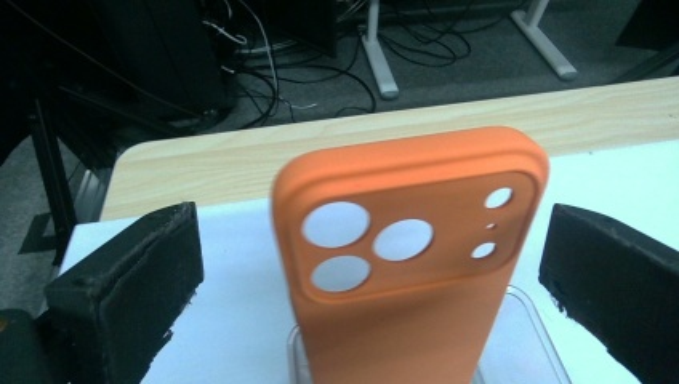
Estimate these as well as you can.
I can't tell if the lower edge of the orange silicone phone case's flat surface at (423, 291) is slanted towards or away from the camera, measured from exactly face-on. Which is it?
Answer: Away
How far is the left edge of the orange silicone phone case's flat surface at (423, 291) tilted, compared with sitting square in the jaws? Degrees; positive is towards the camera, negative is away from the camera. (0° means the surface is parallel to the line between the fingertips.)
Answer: 10
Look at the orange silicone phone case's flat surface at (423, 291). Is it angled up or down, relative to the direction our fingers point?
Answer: Down
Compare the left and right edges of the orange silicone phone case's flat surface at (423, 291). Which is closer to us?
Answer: Left
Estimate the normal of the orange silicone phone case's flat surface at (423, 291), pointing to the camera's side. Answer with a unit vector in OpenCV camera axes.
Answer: x=0.16, y=0.60, z=-0.78
